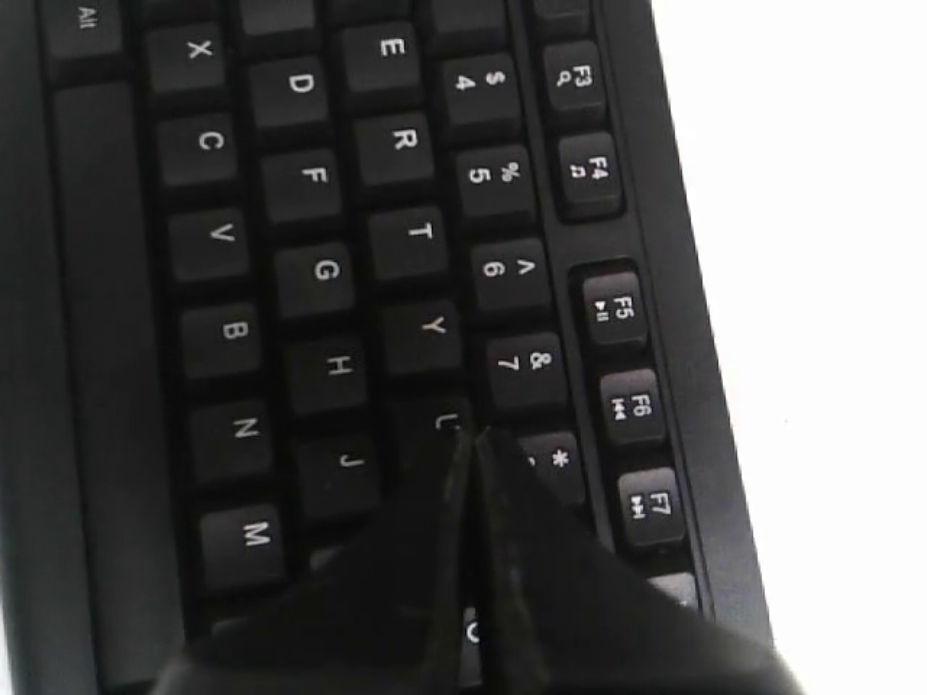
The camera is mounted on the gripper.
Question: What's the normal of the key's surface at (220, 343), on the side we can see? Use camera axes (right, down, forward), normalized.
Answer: (0.03, -0.09, -1.00)

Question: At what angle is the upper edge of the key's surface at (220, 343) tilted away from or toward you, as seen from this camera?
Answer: 6° away from me.

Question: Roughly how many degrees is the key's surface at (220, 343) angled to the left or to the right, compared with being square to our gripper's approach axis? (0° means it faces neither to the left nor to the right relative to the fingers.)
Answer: 1° to the right.

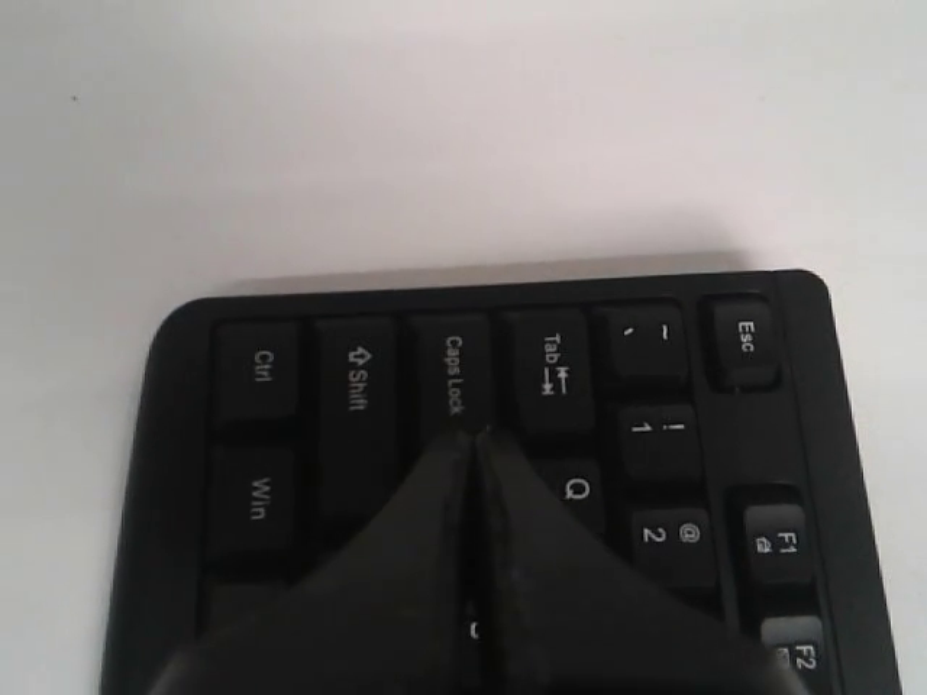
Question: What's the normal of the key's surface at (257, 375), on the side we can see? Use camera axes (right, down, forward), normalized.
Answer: (-0.11, -0.26, -0.96)

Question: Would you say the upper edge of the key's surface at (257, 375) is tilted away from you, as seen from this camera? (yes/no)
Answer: Yes.

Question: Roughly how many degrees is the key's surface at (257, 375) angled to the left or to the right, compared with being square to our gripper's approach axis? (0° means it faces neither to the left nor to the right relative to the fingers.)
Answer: 10° to the left.

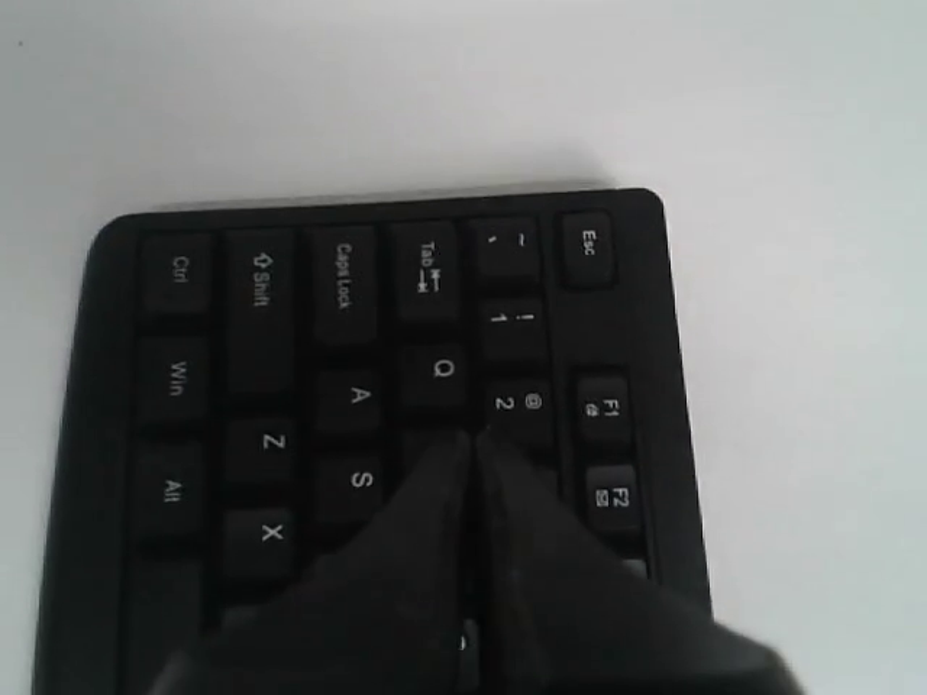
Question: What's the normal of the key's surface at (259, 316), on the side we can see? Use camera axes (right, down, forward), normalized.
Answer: (-0.01, -0.19, -0.98)

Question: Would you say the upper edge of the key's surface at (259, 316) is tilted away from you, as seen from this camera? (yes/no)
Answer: Yes.

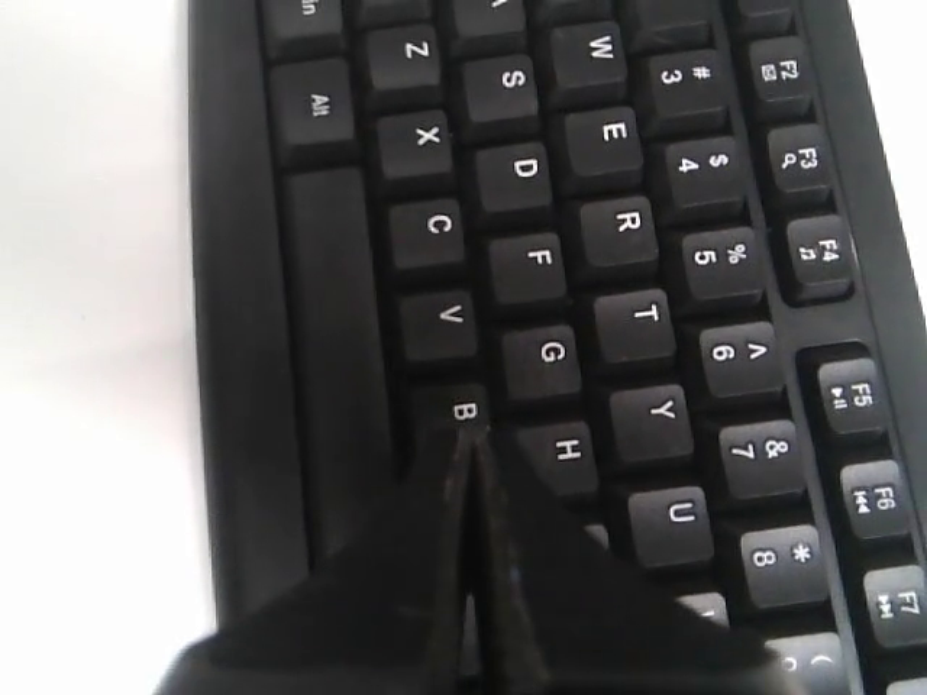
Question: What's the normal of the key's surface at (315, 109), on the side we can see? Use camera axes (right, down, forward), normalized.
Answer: (-0.08, -0.11, -0.99)

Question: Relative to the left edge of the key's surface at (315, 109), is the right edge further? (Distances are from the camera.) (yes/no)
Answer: No.

